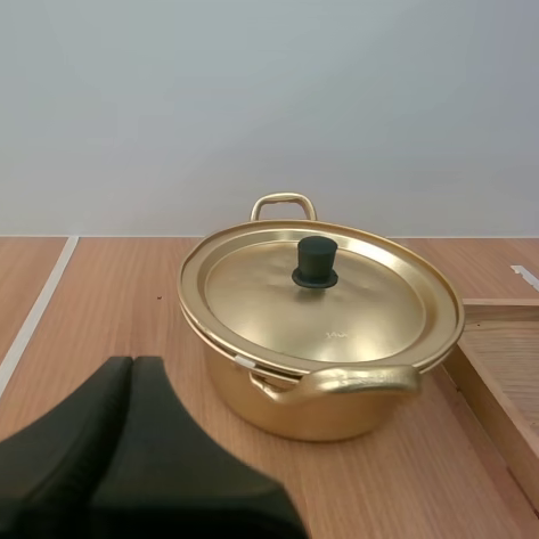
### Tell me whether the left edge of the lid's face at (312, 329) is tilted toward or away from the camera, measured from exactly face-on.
Toward

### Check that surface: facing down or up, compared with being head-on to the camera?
Up

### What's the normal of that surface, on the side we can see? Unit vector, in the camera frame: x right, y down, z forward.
x=0.08, y=-0.84, z=-0.54

